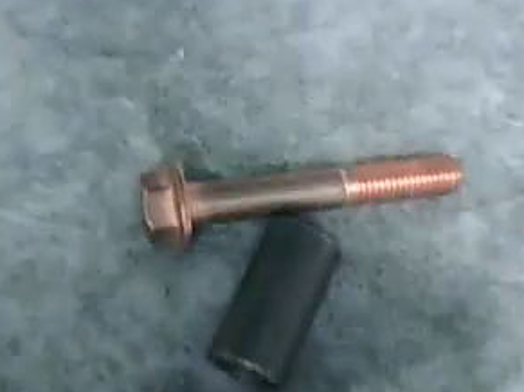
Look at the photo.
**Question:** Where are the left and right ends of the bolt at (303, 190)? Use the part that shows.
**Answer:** (141, 210) and (462, 171)

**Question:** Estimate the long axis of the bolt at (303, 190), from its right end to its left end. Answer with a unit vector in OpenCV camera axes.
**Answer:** x=-0.97, y=0.13, z=-0.20

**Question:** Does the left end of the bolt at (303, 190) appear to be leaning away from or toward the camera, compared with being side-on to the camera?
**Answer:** Toward

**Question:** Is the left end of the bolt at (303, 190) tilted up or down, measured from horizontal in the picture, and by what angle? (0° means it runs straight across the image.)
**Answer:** 7° down

